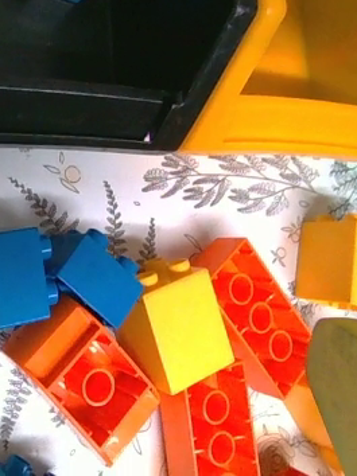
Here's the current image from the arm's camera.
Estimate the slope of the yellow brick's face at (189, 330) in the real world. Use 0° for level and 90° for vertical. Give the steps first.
Normal (right, down, forward): (0.59, -0.02, -0.81)
Up: (0.60, 0.00, -0.80)
Result: 1°

